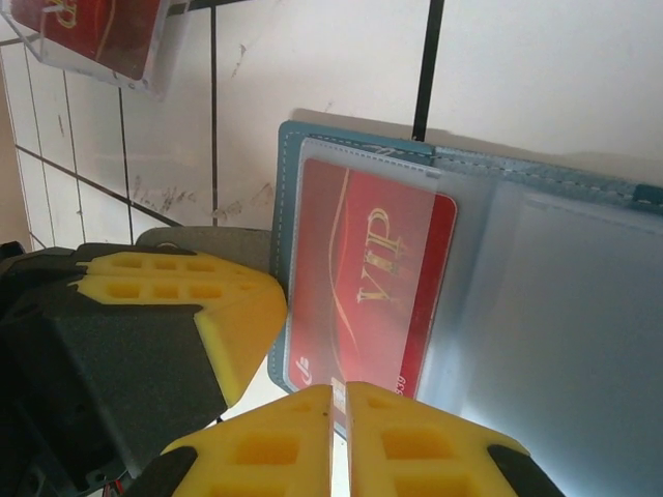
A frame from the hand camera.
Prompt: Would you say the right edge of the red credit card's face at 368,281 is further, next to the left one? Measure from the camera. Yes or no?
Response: no

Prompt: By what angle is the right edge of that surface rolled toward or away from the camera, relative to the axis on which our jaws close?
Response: toward by 45 degrees

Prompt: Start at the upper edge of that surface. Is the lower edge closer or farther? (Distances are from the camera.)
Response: farther

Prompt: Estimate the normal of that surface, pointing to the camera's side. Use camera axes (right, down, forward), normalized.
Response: x=-0.71, y=0.17, z=-0.68

